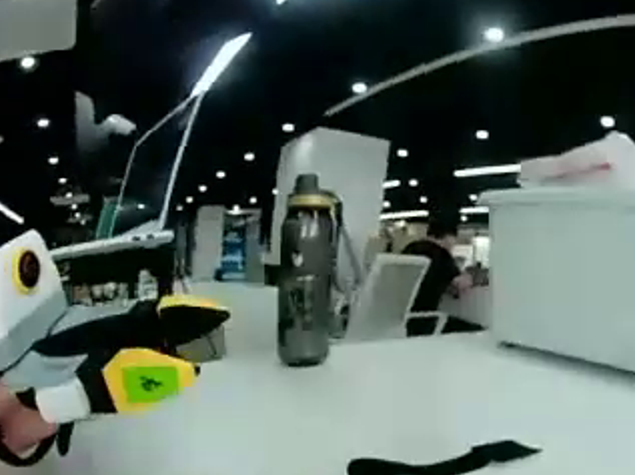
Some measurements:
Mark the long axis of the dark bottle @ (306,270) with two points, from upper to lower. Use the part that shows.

(311,175) and (306,366)

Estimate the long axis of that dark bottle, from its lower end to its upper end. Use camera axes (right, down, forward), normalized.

(0.02, -0.99, 0.14)

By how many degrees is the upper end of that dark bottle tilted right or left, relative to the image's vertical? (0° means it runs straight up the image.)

2° right

